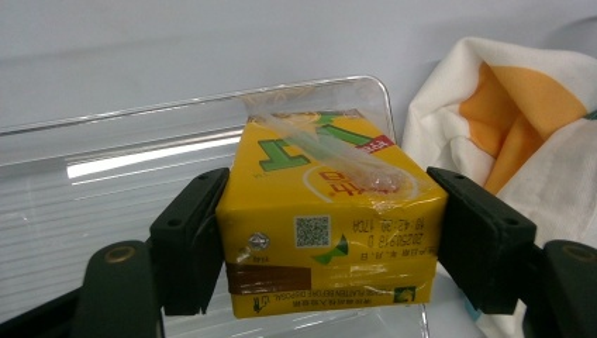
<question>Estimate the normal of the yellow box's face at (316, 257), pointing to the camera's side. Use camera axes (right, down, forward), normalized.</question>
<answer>(0.03, 0.32, -0.95)</answer>
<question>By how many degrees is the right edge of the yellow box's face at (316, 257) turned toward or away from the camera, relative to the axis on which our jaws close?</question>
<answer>2 degrees away from the camera</answer>
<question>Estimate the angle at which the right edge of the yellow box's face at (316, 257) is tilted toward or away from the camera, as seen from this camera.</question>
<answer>6 degrees away from the camera</answer>
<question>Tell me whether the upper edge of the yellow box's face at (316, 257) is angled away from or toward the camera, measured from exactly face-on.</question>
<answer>toward the camera</answer>
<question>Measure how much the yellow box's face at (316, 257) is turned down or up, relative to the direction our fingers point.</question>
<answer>1 degree down</answer>
